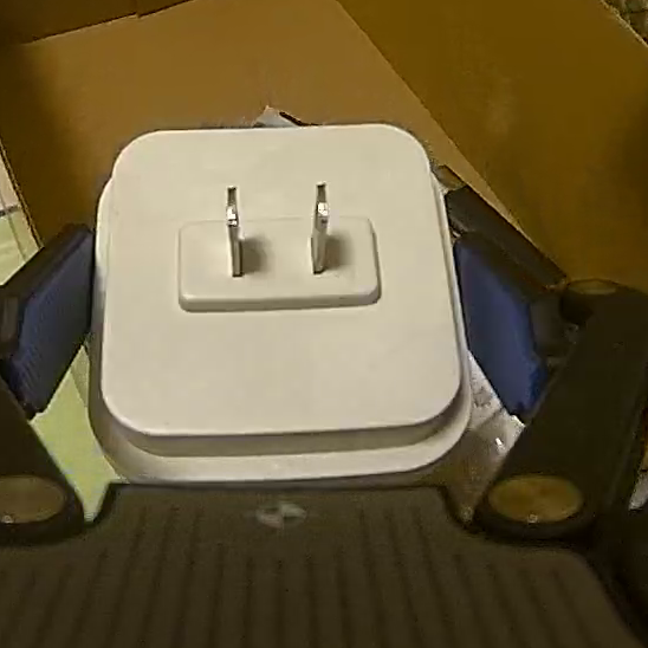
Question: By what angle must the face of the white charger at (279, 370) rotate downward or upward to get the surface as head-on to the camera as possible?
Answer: Turn it down by 27 degrees

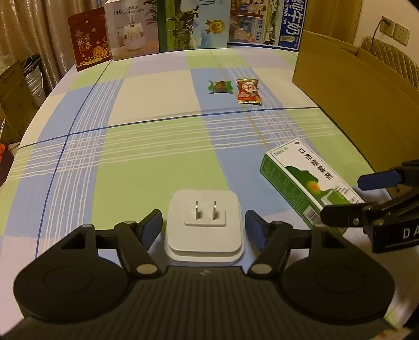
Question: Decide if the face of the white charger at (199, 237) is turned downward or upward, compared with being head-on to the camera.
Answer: Up

